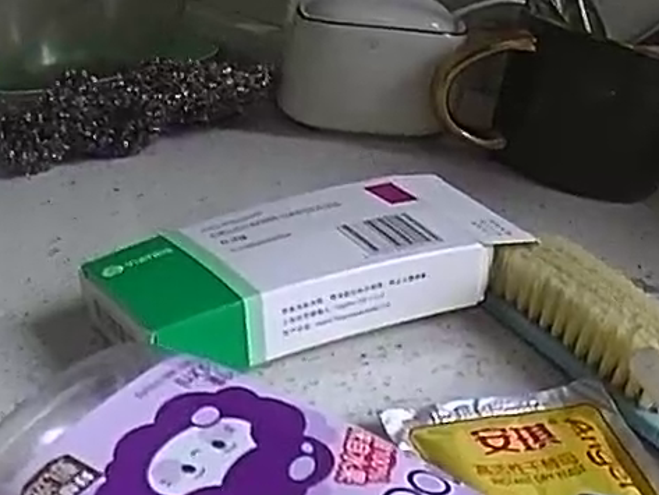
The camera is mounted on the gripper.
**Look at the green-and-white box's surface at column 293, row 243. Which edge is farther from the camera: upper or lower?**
Upper

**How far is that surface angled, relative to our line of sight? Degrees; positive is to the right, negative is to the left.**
1

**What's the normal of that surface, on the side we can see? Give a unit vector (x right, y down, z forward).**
(0.04, -0.87, -0.49)

